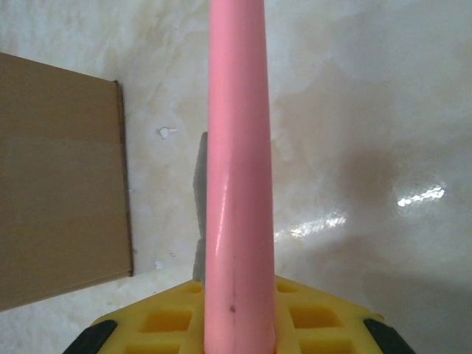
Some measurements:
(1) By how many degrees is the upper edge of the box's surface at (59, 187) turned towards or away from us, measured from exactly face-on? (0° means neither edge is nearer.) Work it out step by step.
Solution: Normal (right, down, forward): (0.77, -0.13, -0.63)
Result: 6 deg away from us
